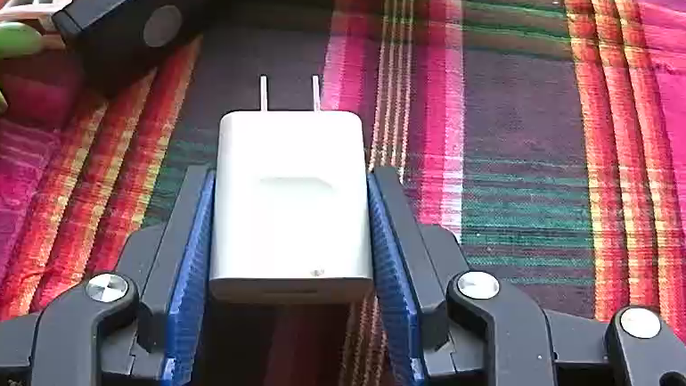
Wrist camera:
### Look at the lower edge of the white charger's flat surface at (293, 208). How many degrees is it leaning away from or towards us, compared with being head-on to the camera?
23 degrees towards.

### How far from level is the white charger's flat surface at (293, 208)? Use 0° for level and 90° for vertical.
4 degrees.

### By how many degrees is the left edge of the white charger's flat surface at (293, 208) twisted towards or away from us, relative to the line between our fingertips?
3 degrees towards.

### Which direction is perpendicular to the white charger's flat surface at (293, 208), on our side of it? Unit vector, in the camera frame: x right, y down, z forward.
(0.14, -0.41, -0.90)

